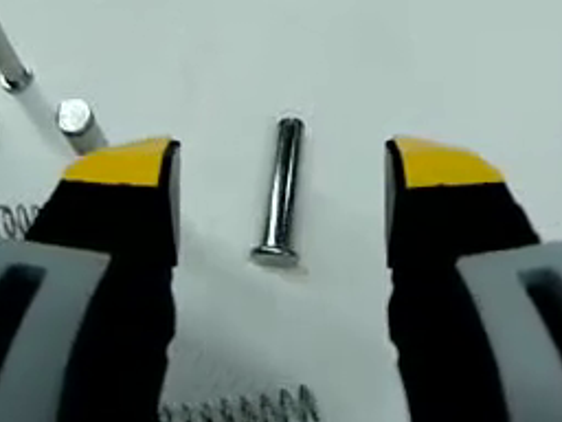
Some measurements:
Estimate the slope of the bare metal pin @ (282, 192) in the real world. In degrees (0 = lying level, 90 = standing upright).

7°

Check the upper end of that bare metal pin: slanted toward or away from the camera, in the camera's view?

away

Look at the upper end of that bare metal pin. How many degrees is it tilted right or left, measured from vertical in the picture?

right by 7°

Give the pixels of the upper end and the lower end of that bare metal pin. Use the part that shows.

(291, 117) and (274, 267)

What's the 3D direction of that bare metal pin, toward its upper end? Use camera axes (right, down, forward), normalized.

[0.10, -0.90, 0.43]

